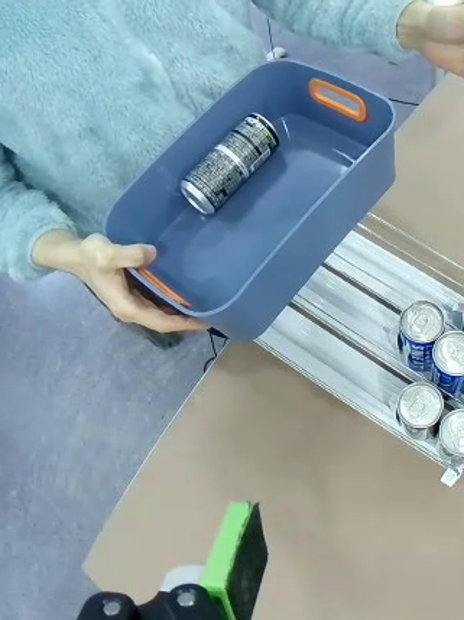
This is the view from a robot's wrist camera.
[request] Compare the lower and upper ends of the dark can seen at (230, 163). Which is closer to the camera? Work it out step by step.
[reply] Ends: upper (271, 123); lower (191, 204)
Axis, lower to upper (right, down, forward): (0.63, -0.77, 0.12)
Result: The lower end
